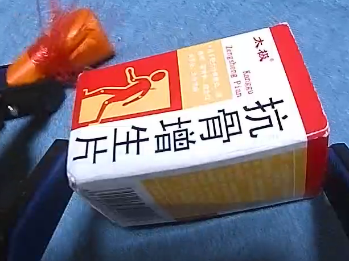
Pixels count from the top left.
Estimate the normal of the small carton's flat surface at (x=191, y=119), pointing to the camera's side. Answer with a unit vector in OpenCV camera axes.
[-0.27, -0.49, -0.83]
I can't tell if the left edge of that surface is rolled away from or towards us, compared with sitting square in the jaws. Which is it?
Away.
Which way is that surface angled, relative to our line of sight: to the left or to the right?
Left.
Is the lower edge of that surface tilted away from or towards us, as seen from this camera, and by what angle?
32° towards.
